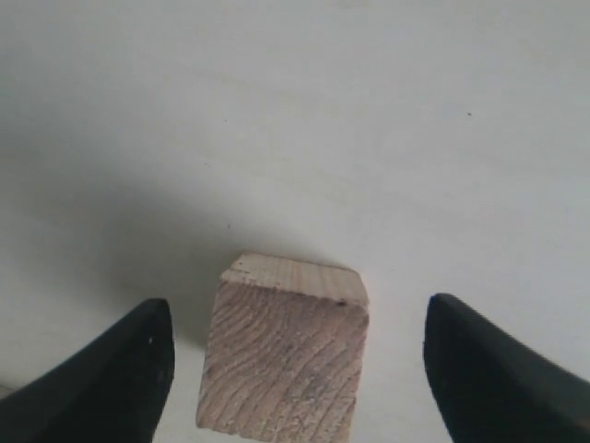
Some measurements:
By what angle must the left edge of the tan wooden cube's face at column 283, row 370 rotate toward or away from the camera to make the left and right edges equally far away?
Turn it toward the camera by 5 deg.

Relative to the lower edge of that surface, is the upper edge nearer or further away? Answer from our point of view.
Nearer.

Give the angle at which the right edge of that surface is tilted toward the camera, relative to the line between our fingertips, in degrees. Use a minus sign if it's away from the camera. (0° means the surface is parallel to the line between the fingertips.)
5

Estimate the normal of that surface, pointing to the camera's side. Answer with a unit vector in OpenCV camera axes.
x=-0.06, y=0.07, z=-1.00

